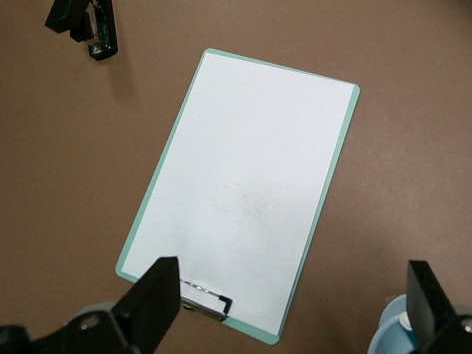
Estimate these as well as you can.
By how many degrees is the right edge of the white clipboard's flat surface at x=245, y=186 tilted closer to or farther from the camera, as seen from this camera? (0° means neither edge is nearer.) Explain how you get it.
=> Normal (right, down, forward): x=-0.40, y=-0.15, z=-0.91
Result: closer by 22 deg
